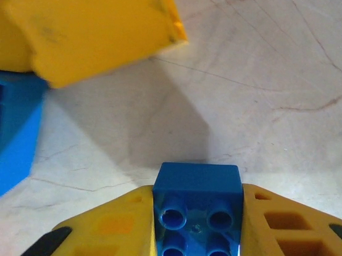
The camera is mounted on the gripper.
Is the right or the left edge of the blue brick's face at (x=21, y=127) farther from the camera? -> The right edge.
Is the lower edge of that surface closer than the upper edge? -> No.
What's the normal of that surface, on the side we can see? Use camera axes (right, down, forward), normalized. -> (0.94, 0.33, -0.06)
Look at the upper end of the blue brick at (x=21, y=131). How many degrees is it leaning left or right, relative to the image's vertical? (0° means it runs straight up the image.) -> 5° right.
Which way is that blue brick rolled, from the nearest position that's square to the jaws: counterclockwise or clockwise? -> Clockwise.
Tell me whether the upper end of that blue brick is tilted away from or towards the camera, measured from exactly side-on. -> Towards the camera.
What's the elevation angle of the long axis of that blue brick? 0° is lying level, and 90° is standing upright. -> 4°.
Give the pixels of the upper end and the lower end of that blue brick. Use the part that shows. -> (x=26, y=72) and (x=16, y=194)
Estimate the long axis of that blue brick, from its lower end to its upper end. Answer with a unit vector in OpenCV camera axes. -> (0.27, -0.86, -0.43)
